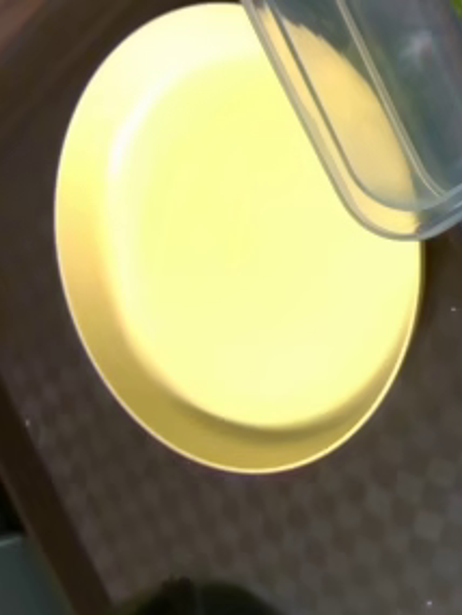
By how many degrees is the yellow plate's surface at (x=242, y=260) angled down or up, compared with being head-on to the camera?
Down by 3 degrees.
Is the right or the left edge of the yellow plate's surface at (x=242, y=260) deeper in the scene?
Left.
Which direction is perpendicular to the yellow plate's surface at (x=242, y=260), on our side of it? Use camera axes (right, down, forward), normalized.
x=-0.68, y=0.09, z=-0.73
